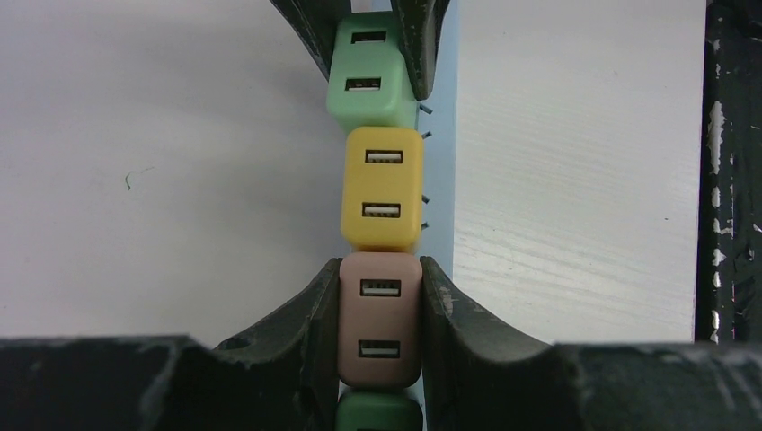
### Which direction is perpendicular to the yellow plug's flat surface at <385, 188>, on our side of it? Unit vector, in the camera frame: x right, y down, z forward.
[-0.05, -0.19, -0.98]

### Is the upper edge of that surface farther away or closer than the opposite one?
Farther away.

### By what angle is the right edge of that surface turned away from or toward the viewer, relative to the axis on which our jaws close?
Toward the viewer by 2 degrees.

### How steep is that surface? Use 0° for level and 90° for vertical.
6 degrees.

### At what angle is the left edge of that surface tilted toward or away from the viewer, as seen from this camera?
Away from the viewer by 3 degrees.

